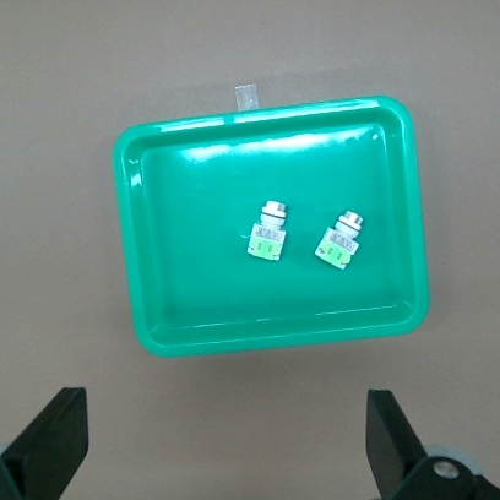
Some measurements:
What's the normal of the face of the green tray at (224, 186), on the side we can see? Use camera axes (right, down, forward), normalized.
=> x=-0.05, y=0.12, z=-0.99
